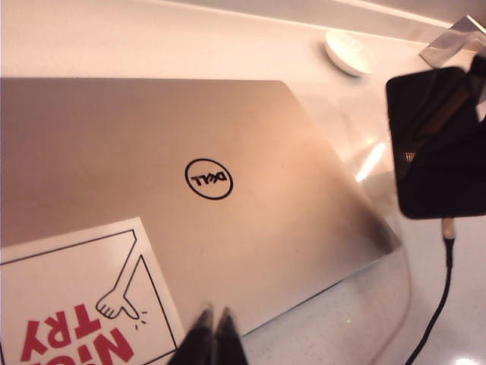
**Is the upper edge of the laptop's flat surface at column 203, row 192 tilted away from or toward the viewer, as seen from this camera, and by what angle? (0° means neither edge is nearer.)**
35 deg away from the viewer

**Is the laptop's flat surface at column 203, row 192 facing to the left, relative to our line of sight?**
no

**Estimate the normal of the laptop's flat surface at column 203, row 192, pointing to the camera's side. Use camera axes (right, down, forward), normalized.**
(0.41, -0.56, -0.72)

